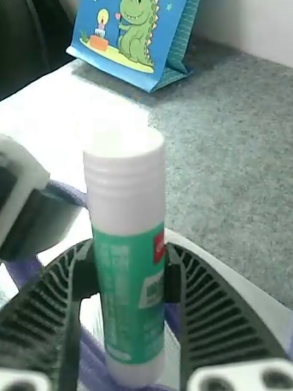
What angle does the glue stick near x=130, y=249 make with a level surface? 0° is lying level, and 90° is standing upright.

68 degrees

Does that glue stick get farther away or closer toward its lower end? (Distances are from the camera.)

farther away

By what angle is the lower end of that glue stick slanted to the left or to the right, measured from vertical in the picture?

2 degrees right

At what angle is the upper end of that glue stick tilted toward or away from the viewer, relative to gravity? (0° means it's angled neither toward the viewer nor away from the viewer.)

15 degrees away

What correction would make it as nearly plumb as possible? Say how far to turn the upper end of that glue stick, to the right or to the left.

turn it 17 degrees left

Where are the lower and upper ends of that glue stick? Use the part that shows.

x=135, y=387 and x=125, y=126

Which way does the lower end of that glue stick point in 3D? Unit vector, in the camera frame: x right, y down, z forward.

[0.01, 0.87, 0.49]

